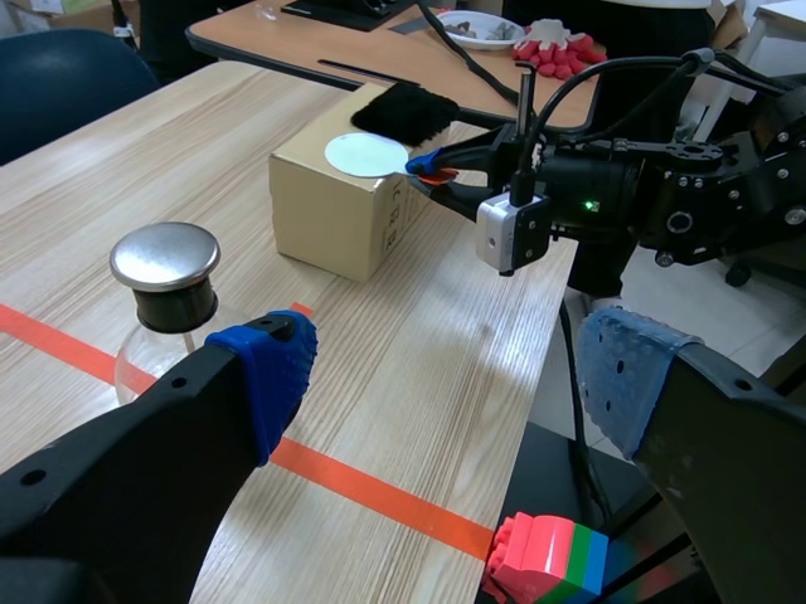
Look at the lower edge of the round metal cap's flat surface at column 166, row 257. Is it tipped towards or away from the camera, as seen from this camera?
Towards the camera
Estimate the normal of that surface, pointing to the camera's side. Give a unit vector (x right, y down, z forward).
x=0.14, y=-0.69, z=-0.71
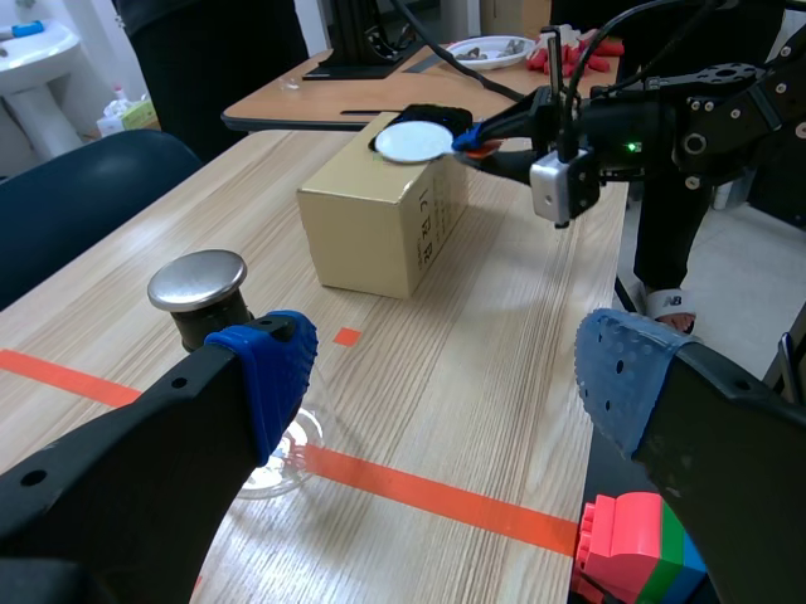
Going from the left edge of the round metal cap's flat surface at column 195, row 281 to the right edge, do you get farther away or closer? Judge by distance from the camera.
Closer
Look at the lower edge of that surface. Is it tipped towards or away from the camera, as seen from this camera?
Towards the camera
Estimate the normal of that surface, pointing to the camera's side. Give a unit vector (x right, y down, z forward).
x=-0.08, y=-0.75, z=-0.65
